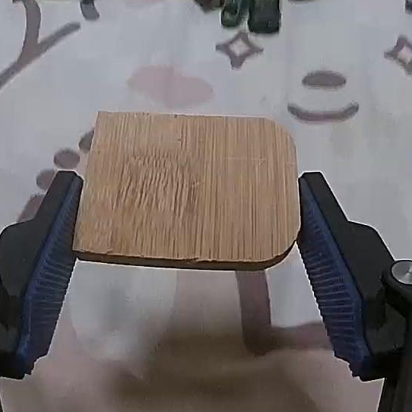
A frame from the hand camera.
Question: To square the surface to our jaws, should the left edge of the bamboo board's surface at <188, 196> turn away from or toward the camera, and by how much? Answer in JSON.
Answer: {"turn": "toward", "degrees": 1}

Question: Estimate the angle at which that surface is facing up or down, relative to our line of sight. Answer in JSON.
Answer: {"direction": "up", "degrees": 26}

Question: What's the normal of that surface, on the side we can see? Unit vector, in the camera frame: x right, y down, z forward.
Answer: (0.02, -0.43, -0.90)

